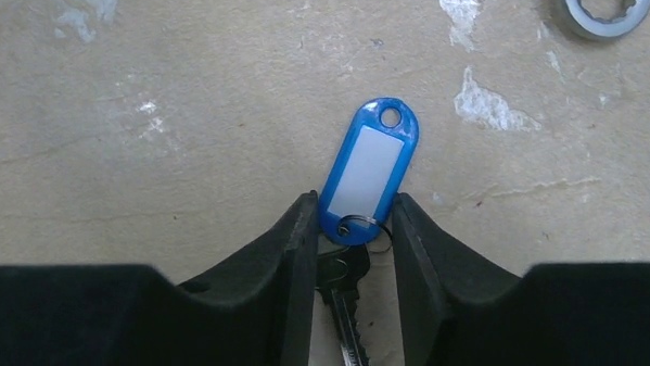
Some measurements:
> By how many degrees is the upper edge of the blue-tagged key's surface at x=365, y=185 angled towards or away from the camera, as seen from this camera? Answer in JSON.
{"direction": "towards", "degrees": 5}
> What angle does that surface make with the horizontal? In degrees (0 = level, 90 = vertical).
2 degrees
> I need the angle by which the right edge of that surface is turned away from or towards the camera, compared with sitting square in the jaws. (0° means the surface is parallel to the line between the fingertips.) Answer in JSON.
{"direction": "away", "degrees": 1}
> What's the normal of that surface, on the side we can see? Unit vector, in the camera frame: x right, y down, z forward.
[-0.06, 0.08, -0.99]
